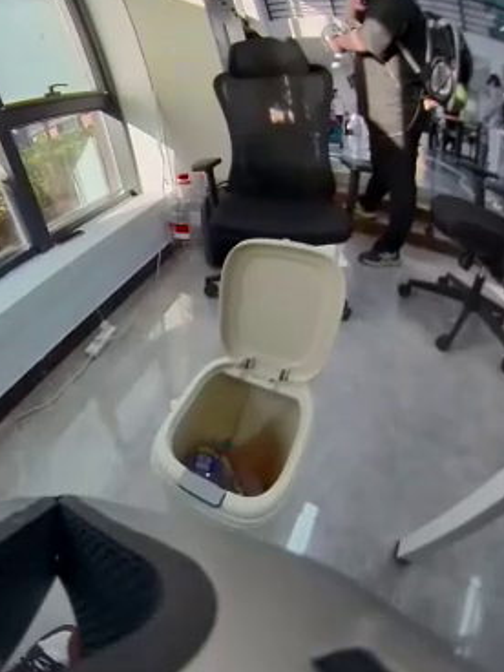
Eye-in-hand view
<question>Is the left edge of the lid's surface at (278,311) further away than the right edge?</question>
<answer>Yes</answer>
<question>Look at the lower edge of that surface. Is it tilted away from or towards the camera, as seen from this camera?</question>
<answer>Away</answer>
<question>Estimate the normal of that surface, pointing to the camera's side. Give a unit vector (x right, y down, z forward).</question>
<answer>(-0.25, 0.54, -0.81)</answer>
